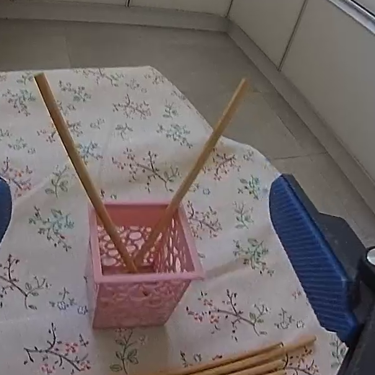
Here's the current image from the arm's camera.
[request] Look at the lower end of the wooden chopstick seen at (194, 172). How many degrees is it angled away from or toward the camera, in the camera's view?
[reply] 4 degrees away from the camera
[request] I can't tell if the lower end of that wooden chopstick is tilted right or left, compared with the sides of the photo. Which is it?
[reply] Left
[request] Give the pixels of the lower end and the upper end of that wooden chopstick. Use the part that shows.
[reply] (136, 262) and (247, 79)
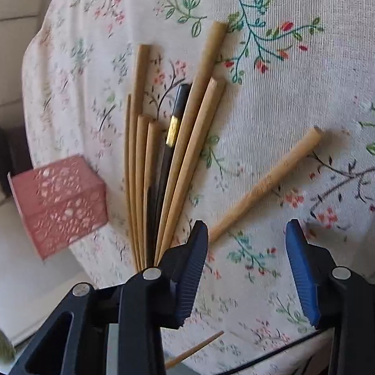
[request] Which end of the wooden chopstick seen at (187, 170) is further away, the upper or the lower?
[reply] The lower end
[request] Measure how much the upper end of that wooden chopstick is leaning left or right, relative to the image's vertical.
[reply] 18 degrees right
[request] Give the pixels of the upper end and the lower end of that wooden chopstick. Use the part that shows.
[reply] (219, 79) and (160, 264)
